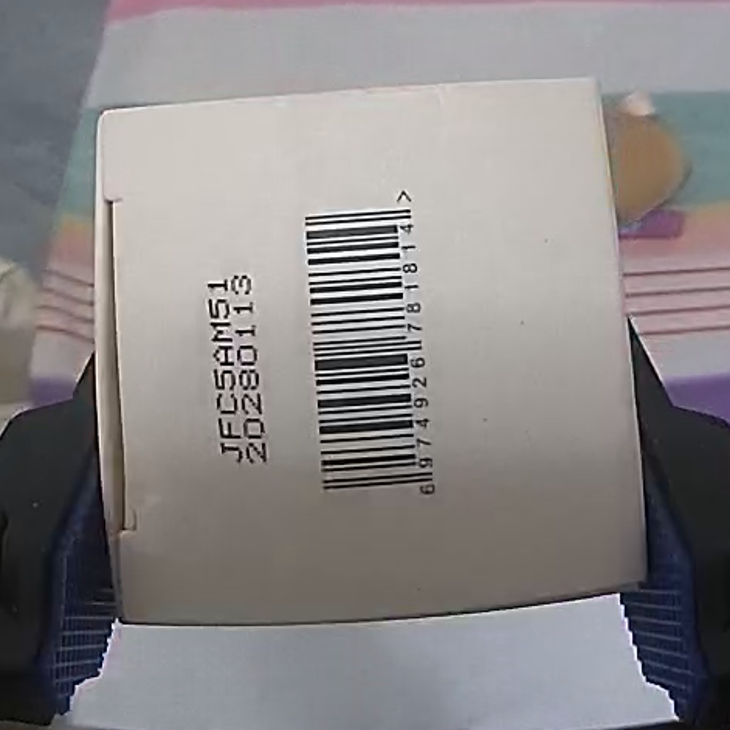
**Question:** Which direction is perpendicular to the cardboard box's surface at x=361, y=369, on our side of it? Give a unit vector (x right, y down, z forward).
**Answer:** x=-0.04, y=0.00, z=-1.00

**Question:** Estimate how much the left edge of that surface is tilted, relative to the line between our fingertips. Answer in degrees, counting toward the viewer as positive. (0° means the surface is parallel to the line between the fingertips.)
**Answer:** -3

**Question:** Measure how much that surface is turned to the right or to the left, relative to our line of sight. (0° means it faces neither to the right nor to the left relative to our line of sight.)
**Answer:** left by 3°

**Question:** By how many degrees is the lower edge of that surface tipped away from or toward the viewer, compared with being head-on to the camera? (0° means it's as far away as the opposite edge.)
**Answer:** 0°

